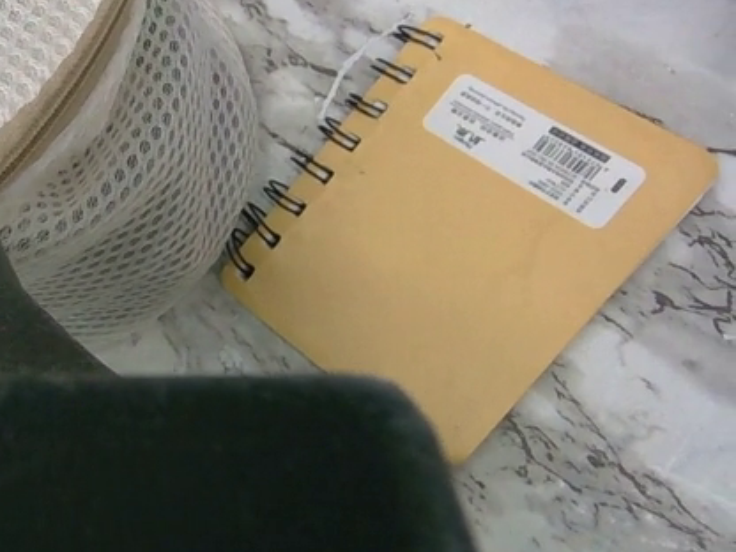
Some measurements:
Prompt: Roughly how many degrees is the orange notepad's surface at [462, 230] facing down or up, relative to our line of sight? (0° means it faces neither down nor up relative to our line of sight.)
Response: up by 7°

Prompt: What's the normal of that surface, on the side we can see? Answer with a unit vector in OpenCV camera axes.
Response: x=-0.04, y=-0.07, z=-1.00

